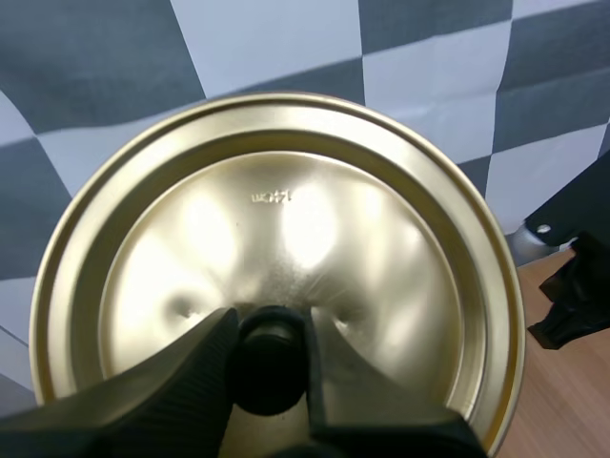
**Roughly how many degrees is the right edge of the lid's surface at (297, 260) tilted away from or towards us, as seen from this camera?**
towards by 1°

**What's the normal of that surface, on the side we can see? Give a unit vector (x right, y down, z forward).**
[0.00, -0.11, -0.99]

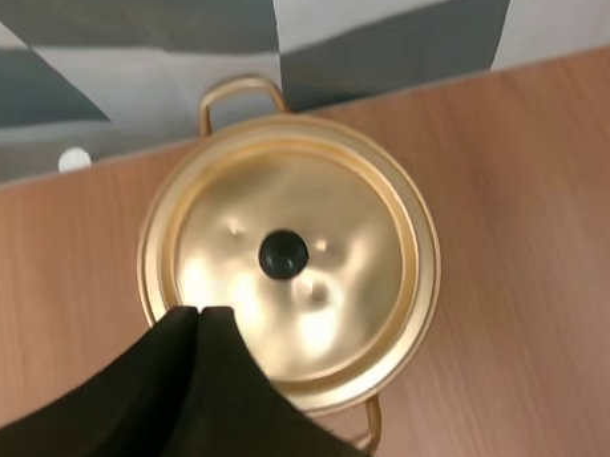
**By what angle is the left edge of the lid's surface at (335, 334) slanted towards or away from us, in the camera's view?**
towards by 4°

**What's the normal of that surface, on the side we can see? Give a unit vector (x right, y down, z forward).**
[0.01, -0.19, -0.98]

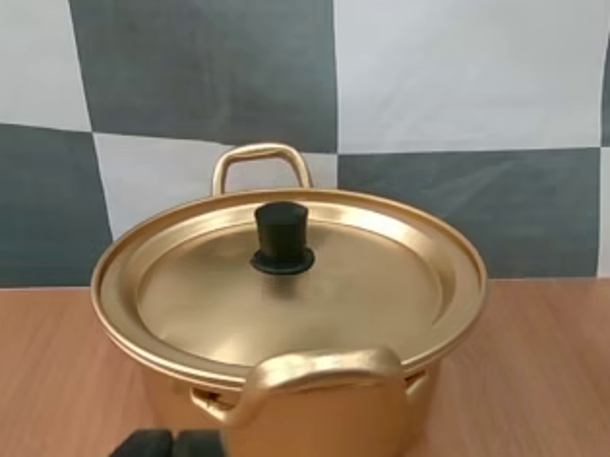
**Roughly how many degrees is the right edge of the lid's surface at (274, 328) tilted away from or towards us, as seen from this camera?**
towards by 2°

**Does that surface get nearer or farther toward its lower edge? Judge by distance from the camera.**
nearer

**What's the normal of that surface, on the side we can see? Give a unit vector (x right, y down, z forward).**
[0.00, -0.90, -0.44]

